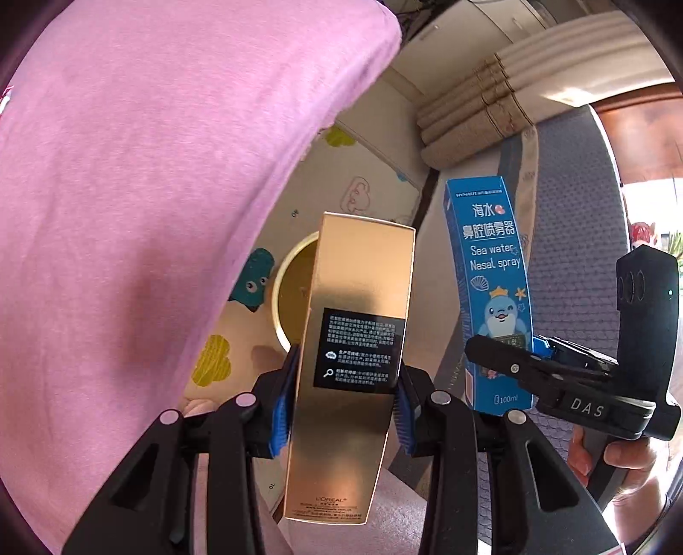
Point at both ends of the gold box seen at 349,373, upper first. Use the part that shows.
369,218 and 324,525
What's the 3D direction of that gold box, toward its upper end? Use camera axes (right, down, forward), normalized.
[0.14, -0.98, 0.15]
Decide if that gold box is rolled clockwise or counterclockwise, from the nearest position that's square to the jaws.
CW
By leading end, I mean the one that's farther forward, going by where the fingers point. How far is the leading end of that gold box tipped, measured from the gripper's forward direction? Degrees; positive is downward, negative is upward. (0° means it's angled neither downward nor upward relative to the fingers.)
-68
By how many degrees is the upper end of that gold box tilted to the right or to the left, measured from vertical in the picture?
Right by 8 deg
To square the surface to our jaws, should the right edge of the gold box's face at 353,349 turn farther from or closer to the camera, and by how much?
Turn it closer to the camera by 5 deg
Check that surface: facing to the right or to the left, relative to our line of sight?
Right
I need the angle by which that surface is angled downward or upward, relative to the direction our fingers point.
Up by 21 deg
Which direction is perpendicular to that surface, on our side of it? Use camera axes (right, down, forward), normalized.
[0.10, -0.13, -0.99]
